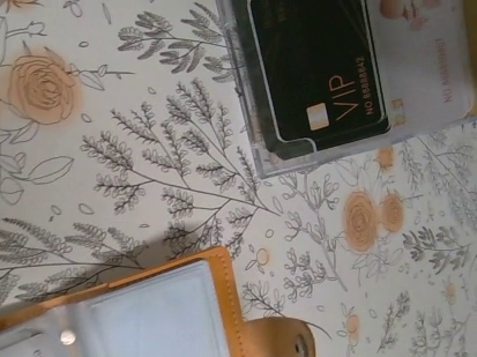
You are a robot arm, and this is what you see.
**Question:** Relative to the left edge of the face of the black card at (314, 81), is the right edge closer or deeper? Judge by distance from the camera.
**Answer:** Closer

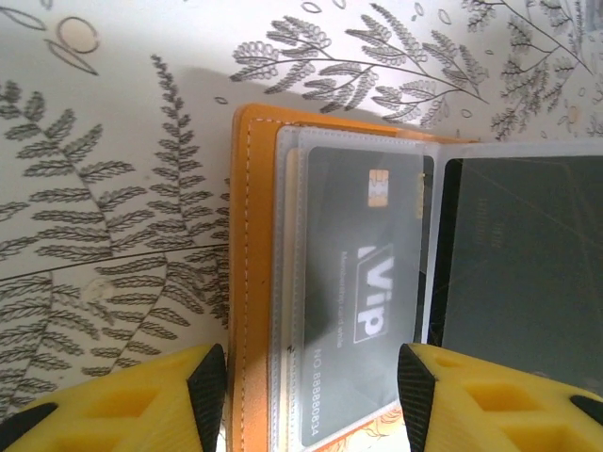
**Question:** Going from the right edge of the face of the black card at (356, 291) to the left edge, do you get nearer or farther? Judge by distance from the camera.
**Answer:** Nearer

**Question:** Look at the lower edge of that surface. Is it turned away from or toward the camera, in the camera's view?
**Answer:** Away from the camera

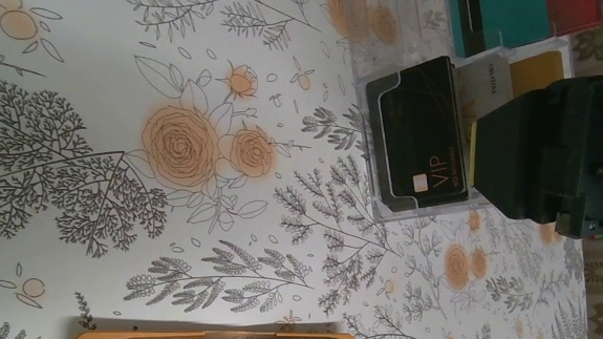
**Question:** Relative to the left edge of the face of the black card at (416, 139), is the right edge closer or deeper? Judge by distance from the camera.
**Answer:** Closer

